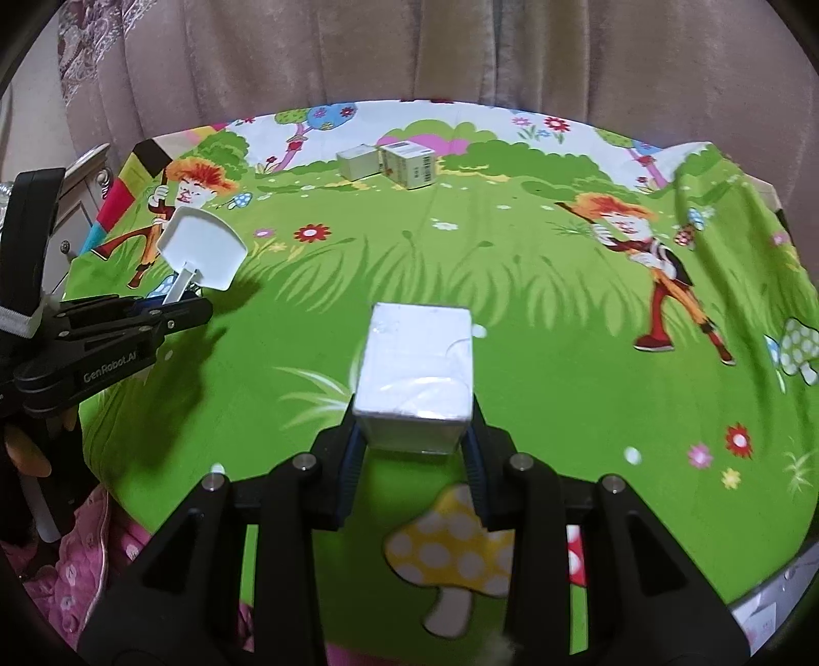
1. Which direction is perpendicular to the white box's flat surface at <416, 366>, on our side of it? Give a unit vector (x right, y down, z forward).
x=-0.01, y=-0.58, z=-0.81
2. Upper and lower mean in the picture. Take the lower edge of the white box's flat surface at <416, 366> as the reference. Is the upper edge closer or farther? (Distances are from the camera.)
farther
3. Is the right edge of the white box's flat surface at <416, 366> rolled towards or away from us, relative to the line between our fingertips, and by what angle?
0 degrees
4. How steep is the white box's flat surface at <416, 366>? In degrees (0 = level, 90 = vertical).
5 degrees
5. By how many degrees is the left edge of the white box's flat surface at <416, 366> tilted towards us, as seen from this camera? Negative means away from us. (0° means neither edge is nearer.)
0
